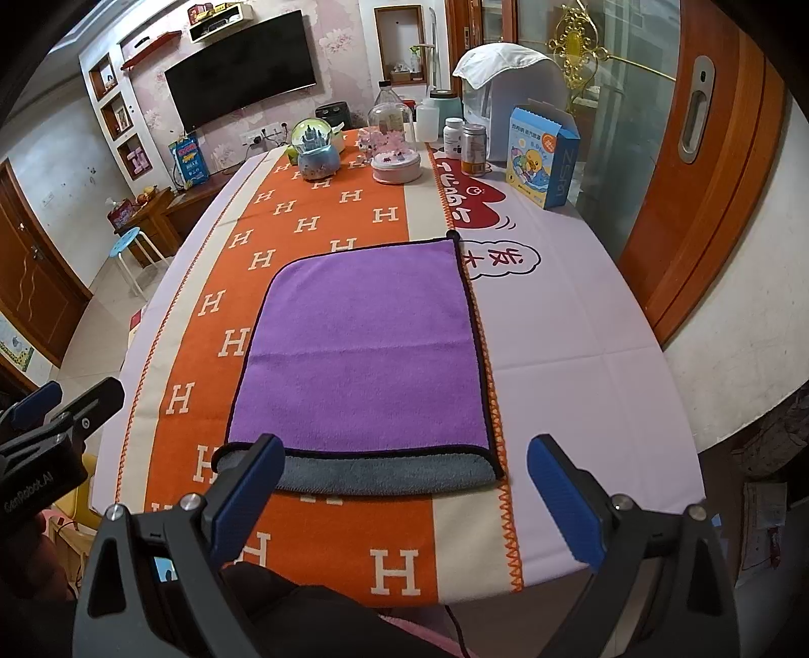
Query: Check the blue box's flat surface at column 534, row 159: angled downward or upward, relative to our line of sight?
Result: Down
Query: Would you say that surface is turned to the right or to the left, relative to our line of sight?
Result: Left
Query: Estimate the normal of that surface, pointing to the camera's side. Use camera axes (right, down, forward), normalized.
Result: x=-0.91, y=0.37, z=-0.18
